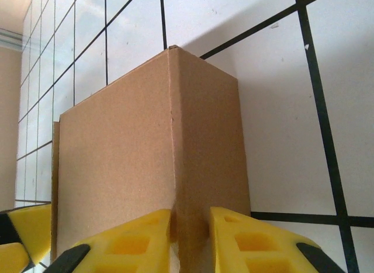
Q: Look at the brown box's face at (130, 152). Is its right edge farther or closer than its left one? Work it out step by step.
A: Normal (right, down, forward): x=-0.70, y=-0.06, z=-0.72
Result: closer
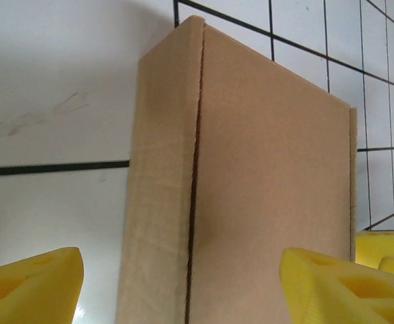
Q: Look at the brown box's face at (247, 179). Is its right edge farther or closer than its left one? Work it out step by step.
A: Normal (right, down, forward): x=0.65, y=-0.05, z=-0.76
Result: farther
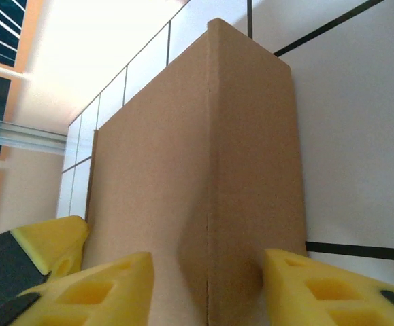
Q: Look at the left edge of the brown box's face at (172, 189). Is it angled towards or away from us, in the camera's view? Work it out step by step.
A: Normal (right, down, forward): x=-0.80, y=-0.17, z=-0.57
Result: away from us
